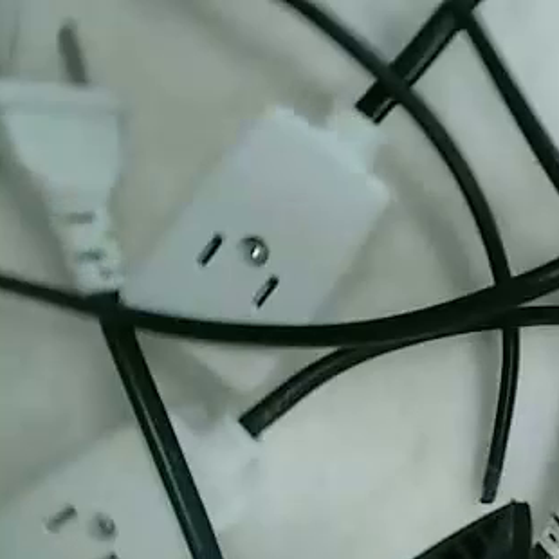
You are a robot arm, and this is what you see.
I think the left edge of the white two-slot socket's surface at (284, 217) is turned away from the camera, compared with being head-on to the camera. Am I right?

yes

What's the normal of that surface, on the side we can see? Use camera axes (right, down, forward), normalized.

[-0.27, -0.03, -0.96]

